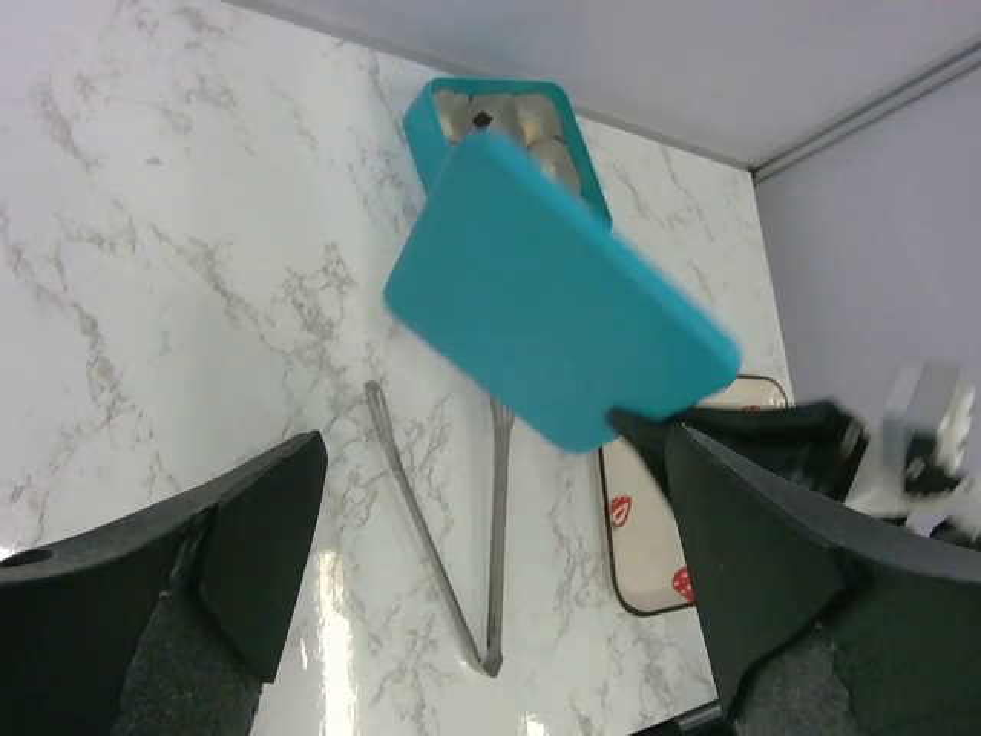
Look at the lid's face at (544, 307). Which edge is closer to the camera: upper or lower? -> the upper edge
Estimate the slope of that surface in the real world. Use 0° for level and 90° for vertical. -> 87°
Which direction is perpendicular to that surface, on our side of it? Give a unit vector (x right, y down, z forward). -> [-0.52, 0.65, -0.56]
